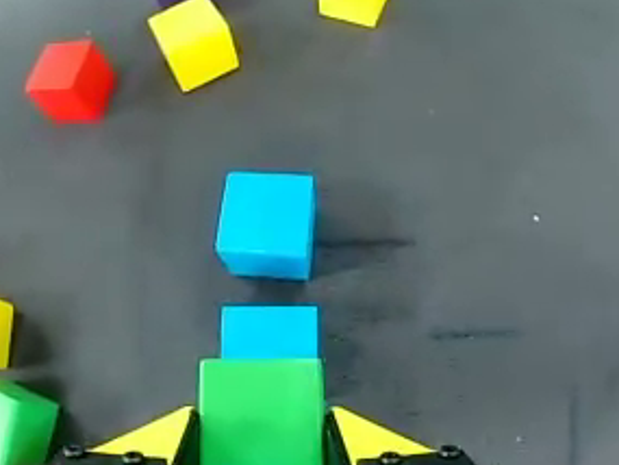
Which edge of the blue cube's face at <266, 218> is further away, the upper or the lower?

the upper edge

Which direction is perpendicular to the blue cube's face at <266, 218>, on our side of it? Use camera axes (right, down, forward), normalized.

[-0.03, -0.34, -0.94]

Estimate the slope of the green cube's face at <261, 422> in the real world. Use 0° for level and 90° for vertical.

7 degrees

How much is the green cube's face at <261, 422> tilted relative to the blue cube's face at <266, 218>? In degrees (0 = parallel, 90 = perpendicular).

7 degrees

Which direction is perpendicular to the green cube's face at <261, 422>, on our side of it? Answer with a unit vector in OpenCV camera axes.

[0.06, -0.41, -0.91]

